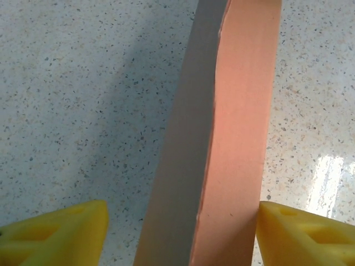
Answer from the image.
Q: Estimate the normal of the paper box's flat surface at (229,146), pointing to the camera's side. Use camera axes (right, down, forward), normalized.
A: (0.28, -0.17, -0.95)
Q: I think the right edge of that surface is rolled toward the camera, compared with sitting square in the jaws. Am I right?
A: no
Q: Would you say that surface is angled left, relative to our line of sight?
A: no
